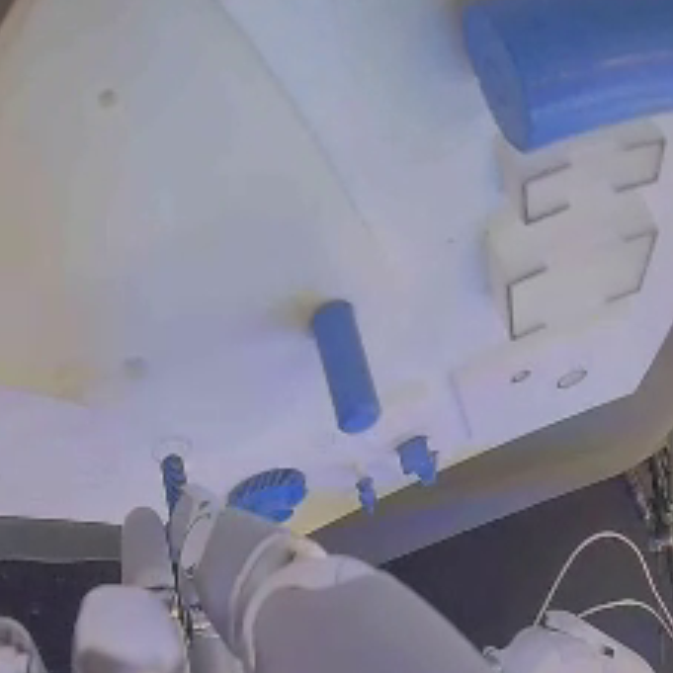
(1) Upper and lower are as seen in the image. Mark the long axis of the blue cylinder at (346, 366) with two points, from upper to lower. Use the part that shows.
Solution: (326, 303) and (366, 429)
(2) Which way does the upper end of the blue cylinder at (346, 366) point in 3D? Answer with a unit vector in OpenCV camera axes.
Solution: x=-0.30, y=-0.76, z=0.58
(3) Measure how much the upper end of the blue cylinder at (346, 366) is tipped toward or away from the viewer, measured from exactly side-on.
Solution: away from the viewer by 32°
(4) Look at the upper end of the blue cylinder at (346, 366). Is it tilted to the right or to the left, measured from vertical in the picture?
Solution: to the left
